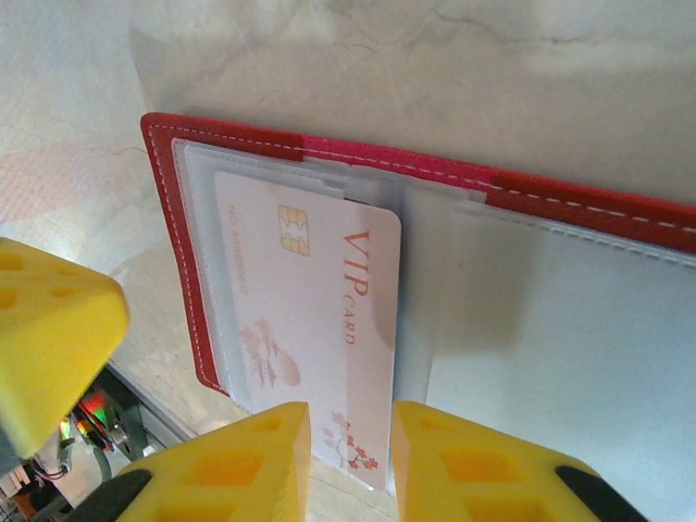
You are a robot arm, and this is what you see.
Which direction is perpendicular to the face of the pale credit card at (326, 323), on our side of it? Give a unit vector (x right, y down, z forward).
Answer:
[-0.55, 0.40, -0.73]
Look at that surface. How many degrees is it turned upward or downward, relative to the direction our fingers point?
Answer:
2° down
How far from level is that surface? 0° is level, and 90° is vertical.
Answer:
2°
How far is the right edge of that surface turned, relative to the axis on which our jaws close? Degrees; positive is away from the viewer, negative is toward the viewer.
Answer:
-33
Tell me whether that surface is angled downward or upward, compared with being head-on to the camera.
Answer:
down
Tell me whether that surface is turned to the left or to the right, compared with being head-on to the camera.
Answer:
left
